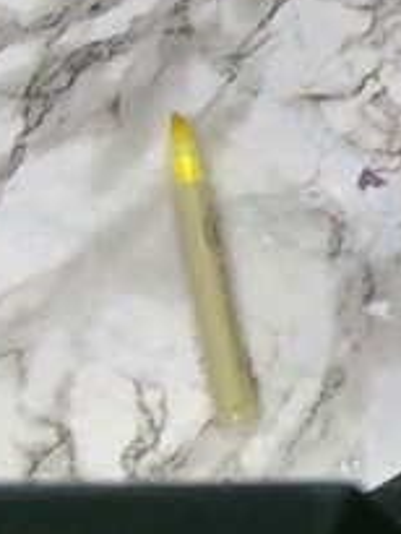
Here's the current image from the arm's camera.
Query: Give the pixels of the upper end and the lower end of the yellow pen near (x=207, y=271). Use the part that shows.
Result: (x=176, y=115) and (x=238, y=425)
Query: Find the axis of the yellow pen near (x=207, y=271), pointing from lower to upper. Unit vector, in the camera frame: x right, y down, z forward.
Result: (-0.19, -0.95, 0.23)
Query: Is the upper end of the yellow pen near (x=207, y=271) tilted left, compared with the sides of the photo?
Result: Yes.
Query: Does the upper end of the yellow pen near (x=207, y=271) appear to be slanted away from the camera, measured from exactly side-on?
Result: Yes.
